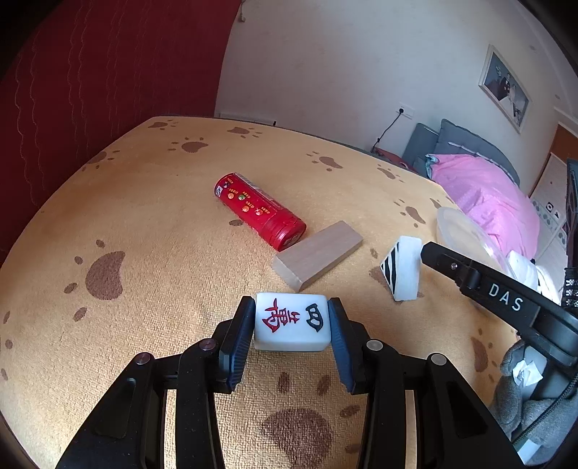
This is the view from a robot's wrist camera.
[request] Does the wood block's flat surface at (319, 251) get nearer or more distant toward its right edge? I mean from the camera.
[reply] more distant
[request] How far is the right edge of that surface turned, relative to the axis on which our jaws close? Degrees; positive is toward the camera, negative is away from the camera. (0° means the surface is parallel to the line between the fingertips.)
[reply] -16
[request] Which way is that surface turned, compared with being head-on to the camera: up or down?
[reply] up
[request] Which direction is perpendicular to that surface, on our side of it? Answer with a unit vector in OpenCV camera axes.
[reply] x=0.28, y=-0.68, z=-0.67
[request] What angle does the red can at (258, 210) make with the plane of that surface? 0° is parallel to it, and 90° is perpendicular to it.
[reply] 2°
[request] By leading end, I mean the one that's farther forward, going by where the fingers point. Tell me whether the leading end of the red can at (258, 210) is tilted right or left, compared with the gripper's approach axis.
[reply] left
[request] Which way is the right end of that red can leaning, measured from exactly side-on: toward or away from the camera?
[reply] toward the camera
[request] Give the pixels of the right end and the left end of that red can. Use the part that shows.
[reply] (296, 242) and (220, 178)
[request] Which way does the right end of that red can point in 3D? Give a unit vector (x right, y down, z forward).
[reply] x=0.70, y=0.60, z=-0.38
